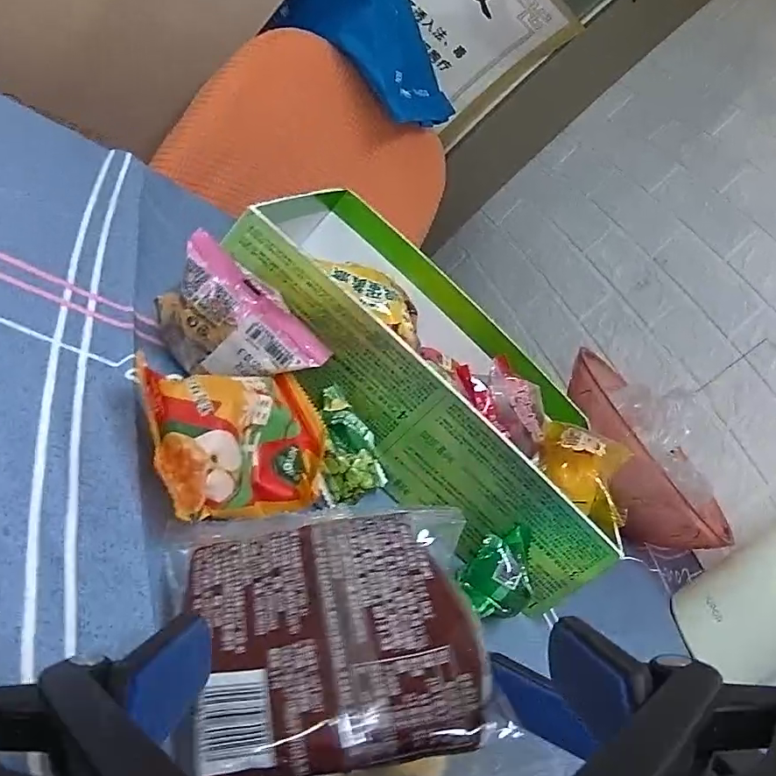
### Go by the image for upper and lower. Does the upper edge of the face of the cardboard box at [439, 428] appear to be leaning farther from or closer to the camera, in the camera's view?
Closer.

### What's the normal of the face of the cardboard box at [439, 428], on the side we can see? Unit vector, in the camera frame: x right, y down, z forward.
(-0.19, 0.36, -0.91)

